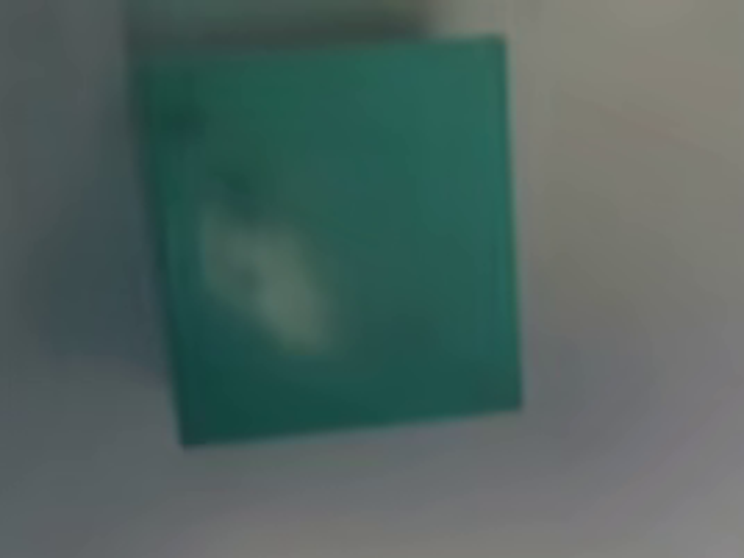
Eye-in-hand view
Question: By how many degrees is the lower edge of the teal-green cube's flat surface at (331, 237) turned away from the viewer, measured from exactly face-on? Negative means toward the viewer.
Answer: -2

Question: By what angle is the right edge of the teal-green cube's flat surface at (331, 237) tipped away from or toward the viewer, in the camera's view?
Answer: 8° away

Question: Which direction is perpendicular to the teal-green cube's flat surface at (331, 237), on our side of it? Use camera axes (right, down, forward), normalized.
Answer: x=0.17, y=-0.01, z=-0.99

